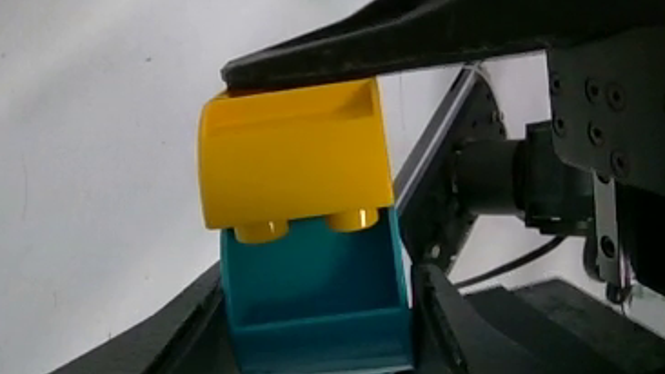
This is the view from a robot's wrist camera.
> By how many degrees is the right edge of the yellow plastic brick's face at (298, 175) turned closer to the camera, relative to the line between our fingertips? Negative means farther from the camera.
-4
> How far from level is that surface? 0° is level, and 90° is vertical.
52°
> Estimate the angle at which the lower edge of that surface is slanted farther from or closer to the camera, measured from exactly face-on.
9° farther from the camera
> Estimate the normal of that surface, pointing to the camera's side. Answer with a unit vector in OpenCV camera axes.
[0.03, 0.17, -0.98]
